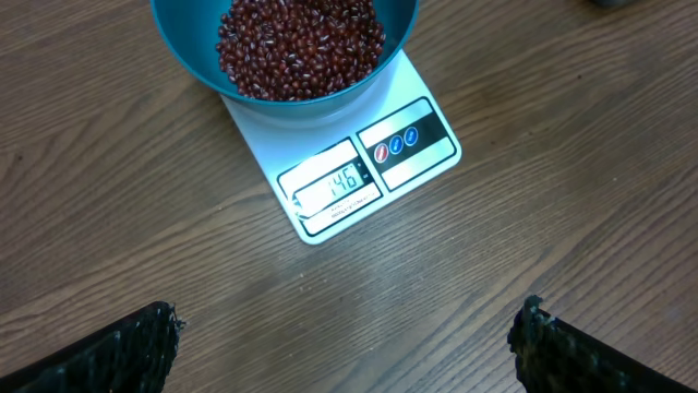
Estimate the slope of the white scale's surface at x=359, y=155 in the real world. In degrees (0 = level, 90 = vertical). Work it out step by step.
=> Normal (right, down, forward): x=0.08, y=-0.08, z=-0.99
Up: x=0.03, y=-0.17, z=-0.98
Result: 6 degrees.
